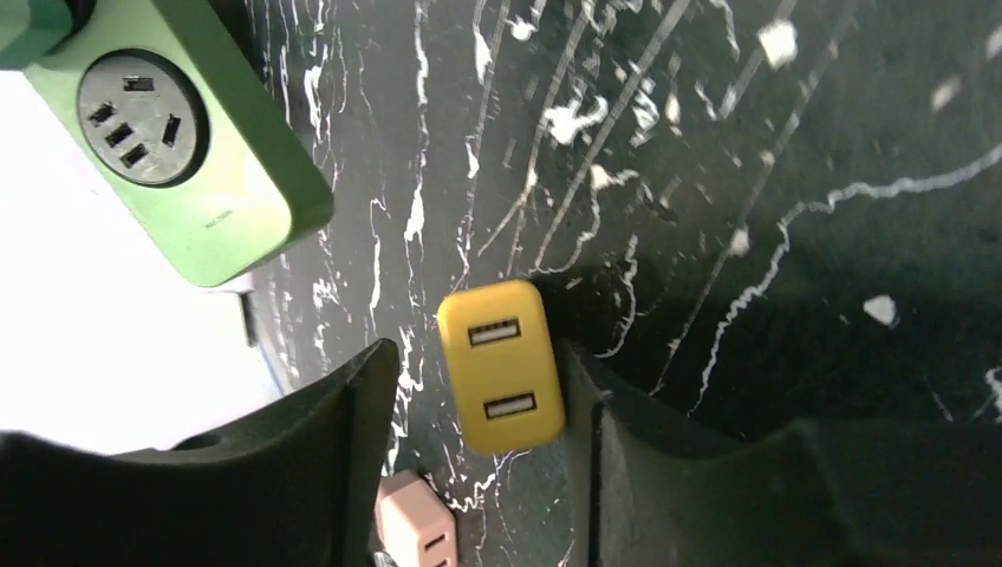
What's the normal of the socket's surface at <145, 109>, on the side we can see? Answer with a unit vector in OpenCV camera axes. (-0.14, 0.38, -0.92)
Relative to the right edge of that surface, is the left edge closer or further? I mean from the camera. further
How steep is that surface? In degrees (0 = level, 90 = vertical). 46°
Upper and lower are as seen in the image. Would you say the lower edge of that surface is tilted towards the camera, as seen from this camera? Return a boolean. false
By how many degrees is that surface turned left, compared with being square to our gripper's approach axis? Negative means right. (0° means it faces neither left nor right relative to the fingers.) 10
